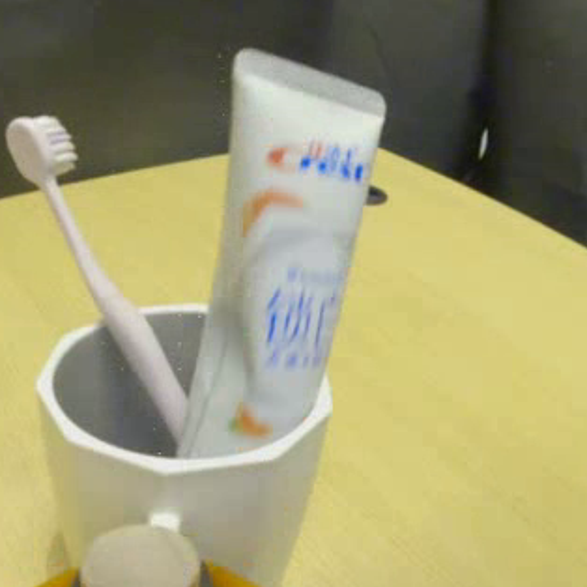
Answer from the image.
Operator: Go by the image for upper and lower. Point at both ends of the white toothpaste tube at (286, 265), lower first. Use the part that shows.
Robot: (230, 467) and (326, 61)
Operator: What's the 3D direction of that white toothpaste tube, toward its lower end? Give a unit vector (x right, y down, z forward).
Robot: (-0.22, 0.95, 0.24)
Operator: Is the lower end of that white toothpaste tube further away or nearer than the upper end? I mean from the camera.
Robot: further away
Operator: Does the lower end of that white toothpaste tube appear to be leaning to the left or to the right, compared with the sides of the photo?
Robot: left
